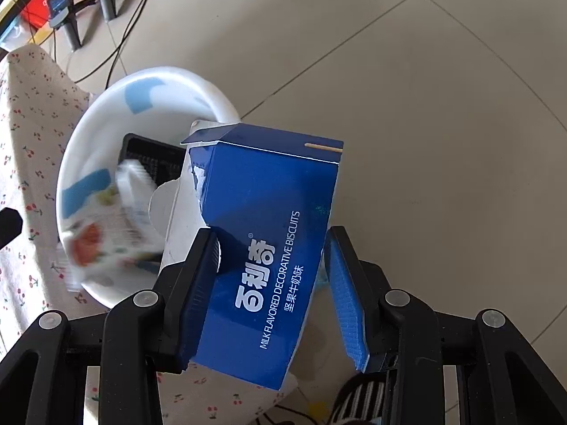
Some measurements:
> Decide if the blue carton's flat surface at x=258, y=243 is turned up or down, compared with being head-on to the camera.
Down.
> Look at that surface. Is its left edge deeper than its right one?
Yes.
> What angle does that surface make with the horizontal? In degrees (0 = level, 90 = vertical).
14°.
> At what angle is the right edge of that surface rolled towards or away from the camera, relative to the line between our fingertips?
10° towards.
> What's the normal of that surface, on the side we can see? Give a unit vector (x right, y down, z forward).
(-0.13, 0.10, -0.99)
